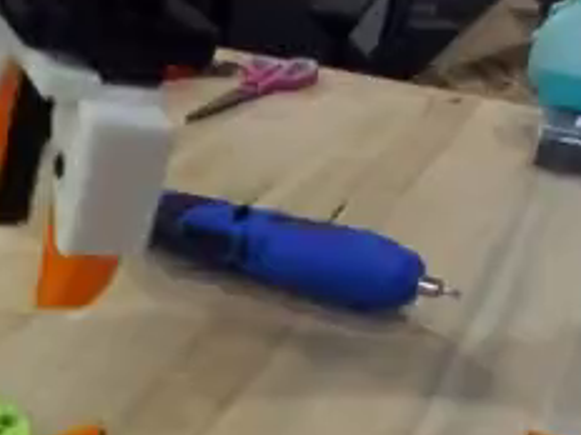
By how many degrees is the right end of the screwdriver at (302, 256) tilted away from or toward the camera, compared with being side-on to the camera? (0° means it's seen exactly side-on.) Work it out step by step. Ends: right (456, 296); left (156, 217)
Axis, left to right (right, down, forward): x=0.92, y=0.25, z=-0.29
Result: 16 degrees toward
